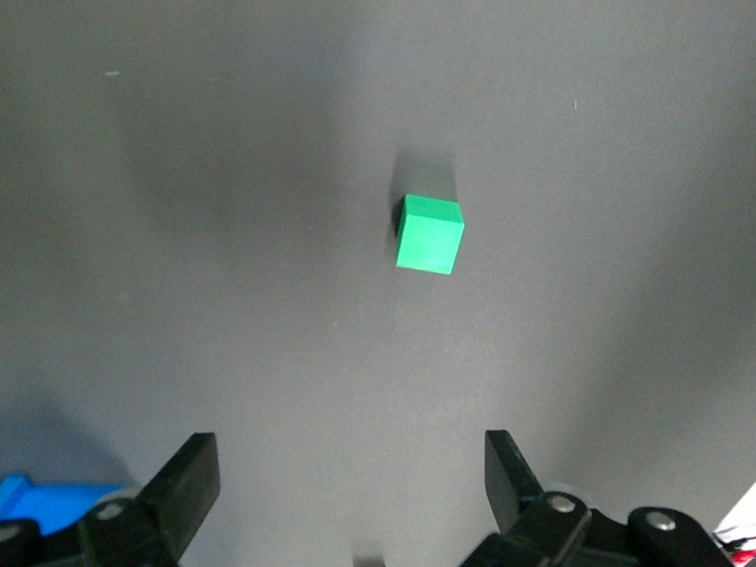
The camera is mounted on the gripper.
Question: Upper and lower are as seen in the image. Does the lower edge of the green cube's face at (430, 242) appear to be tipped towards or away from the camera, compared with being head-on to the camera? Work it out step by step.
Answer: Normal (right, down, forward): (-0.05, 0.48, -0.87)
Result: Away.

